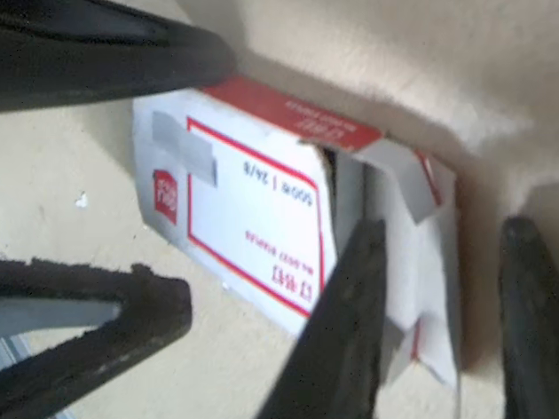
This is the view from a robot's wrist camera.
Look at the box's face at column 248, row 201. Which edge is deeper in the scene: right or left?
Left
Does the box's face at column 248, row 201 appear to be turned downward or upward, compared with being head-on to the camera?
Down
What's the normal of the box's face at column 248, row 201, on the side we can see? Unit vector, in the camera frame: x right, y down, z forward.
[-0.77, 0.35, -0.54]
